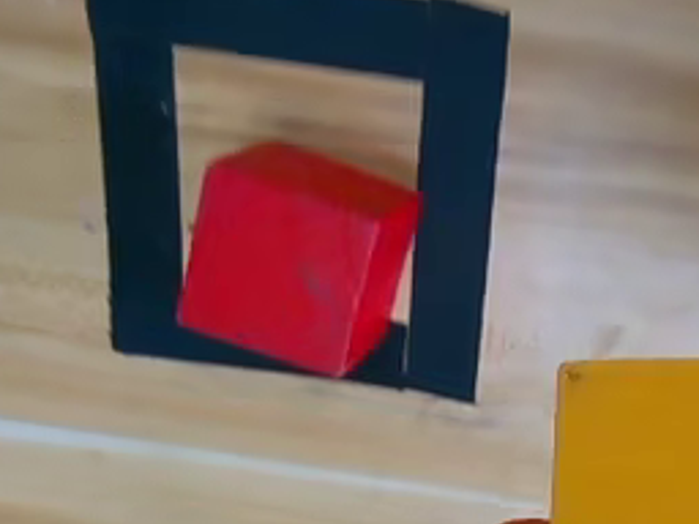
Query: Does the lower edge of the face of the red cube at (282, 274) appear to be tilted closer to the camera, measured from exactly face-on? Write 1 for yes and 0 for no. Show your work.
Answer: Normal (right, down, forward): x=-0.30, y=0.25, z=-0.92
Result: 0
